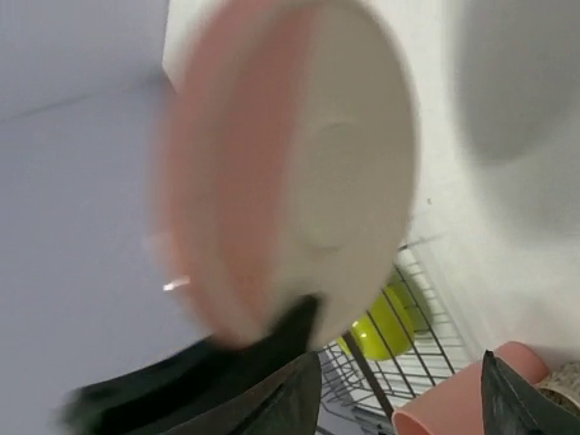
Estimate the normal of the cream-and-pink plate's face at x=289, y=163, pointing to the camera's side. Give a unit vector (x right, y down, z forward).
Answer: (0.71, 0.17, -0.68)
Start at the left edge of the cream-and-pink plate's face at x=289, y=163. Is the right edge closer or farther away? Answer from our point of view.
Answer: Farther away.
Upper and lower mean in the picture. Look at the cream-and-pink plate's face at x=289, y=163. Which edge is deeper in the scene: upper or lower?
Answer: Lower.
